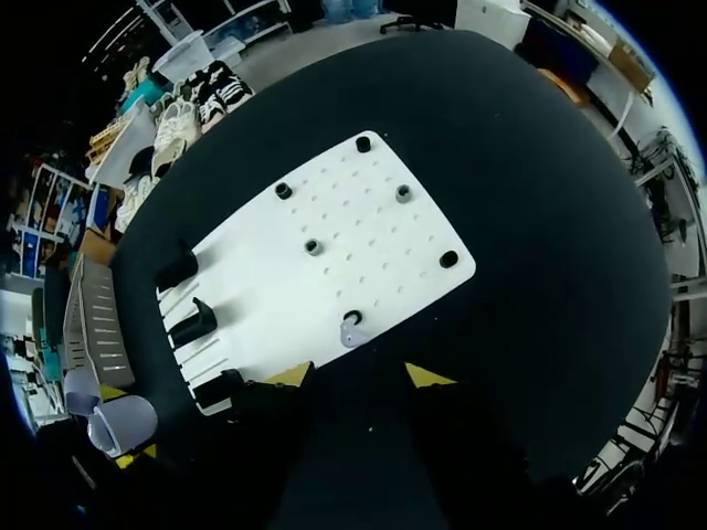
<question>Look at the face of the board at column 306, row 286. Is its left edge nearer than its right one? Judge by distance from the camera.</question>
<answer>Nope.</answer>
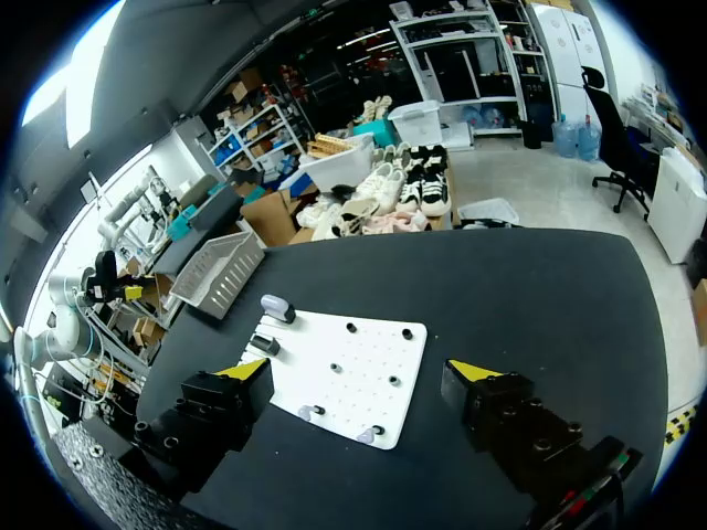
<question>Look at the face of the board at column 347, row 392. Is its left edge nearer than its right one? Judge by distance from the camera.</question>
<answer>Nope.</answer>
